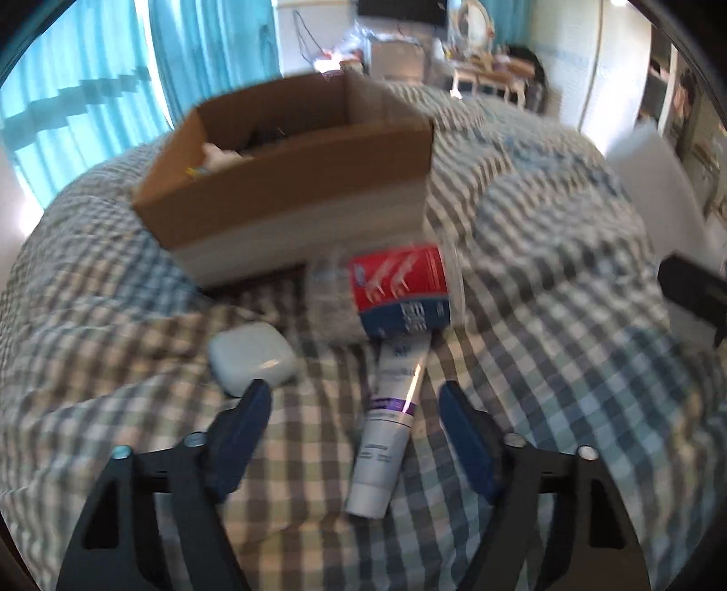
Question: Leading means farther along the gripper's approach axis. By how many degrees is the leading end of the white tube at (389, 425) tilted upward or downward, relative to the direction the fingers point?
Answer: 34 deg upward

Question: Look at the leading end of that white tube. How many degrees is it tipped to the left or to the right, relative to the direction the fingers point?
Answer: 19 deg to the right

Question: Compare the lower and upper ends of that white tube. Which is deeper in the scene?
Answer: the upper end

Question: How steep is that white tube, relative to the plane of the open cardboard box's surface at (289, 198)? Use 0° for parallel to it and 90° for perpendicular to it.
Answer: 60 deg

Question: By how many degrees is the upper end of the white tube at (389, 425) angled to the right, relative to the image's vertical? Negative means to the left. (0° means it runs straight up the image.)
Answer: 13

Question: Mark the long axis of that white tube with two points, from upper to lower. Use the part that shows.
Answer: (409, 329) and (364, 518)

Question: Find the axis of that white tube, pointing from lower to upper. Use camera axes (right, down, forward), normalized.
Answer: [0.24, -0.69, 0.68]

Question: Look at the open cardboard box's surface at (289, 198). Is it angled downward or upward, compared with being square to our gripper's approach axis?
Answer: downward

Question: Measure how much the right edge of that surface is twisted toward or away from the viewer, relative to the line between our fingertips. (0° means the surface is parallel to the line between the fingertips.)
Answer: 13 deg away from the viewer

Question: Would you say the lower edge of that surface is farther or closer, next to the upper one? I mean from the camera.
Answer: farther

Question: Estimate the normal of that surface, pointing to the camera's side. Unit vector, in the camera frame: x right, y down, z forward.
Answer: [0.25, 0.78, -0.57]

